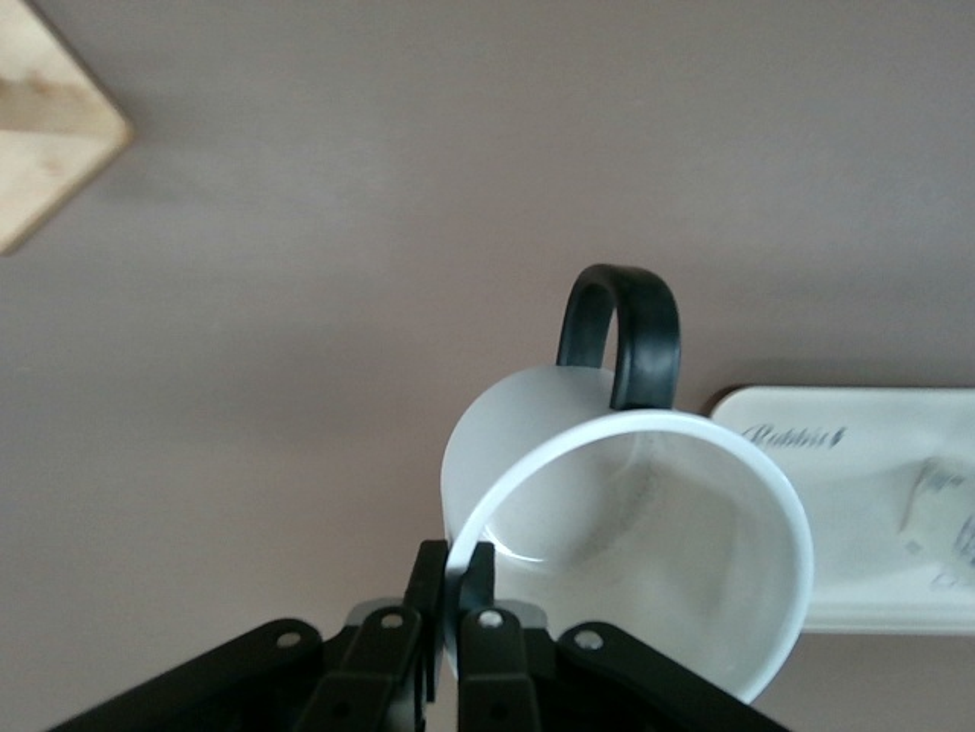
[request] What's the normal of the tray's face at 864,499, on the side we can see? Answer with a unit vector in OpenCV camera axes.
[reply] (-0.01, 0.23, -0.97)
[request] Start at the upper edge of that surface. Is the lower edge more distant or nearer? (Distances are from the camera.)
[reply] More distant
